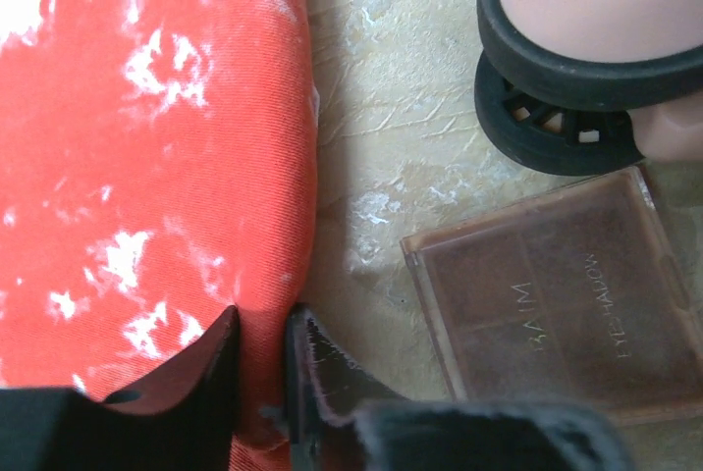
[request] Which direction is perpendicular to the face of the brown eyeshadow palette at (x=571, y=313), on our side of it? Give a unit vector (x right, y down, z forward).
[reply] [-0.26, 0.02, -0.96]
